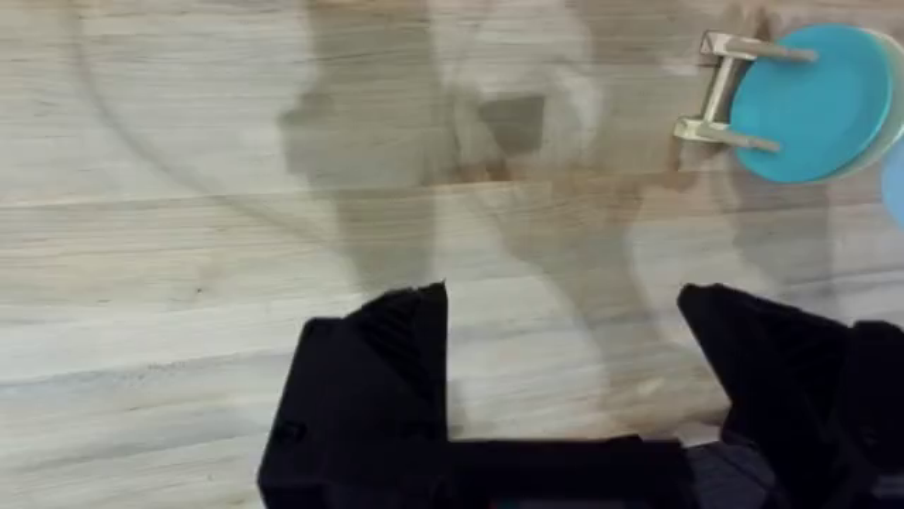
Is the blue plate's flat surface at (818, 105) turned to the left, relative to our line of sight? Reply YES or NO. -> YES
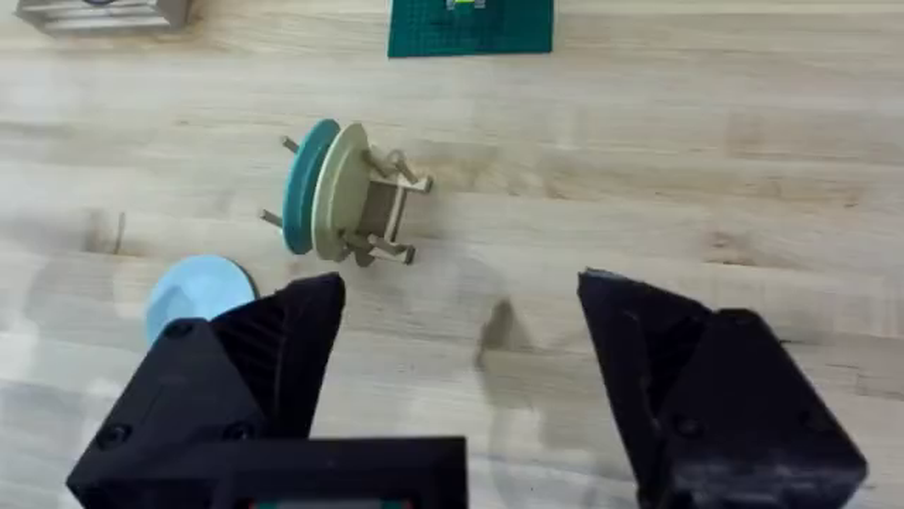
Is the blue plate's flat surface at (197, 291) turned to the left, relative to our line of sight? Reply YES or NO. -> YES
